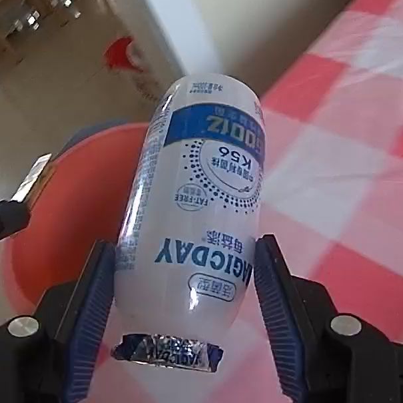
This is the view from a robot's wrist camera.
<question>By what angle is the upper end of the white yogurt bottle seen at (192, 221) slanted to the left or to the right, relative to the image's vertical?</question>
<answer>11 degrees right</answer>
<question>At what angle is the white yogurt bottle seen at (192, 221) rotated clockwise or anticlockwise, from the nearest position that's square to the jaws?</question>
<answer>14 degrees clockwise</answer>
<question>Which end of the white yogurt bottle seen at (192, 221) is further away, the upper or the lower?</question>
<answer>Upper</answer>
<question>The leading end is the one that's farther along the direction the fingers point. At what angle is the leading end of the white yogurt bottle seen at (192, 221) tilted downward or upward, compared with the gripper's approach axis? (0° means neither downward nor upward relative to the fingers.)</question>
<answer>45 degrees up</answer>
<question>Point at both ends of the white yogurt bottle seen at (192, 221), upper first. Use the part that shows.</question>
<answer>(218, 74) and (164, 367)</answer>
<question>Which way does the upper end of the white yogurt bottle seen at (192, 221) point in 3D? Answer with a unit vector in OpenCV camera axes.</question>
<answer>[0.16, -0.91, 0.38]</answer>
